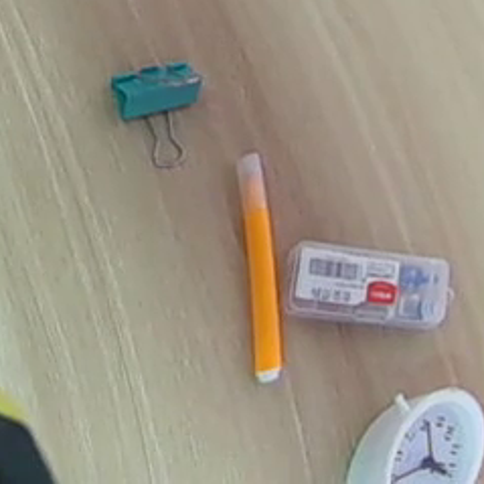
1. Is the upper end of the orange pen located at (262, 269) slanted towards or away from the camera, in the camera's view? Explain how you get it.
Ends: upper (247, 154); lower (268, 382)
Axis, lower to upper (right, down, forward): (-0.18, -0.95, 0.24)
Result: away
